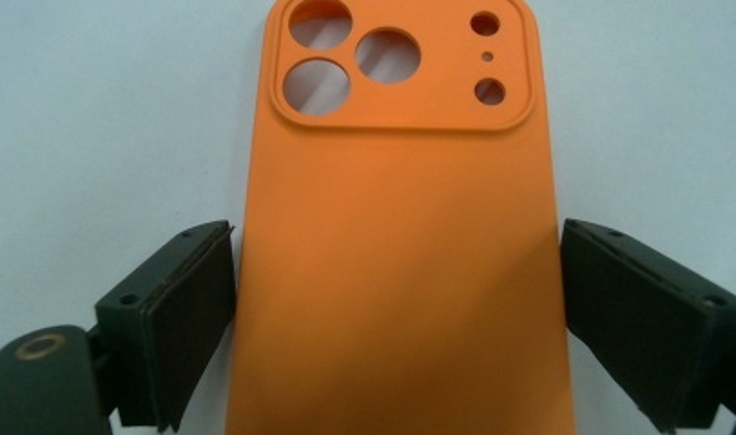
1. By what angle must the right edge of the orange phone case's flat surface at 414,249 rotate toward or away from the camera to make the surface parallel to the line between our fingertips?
Turn it away from the camera by 2°.
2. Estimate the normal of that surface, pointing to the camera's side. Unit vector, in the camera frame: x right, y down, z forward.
[0.01, -0.22, -0.98]
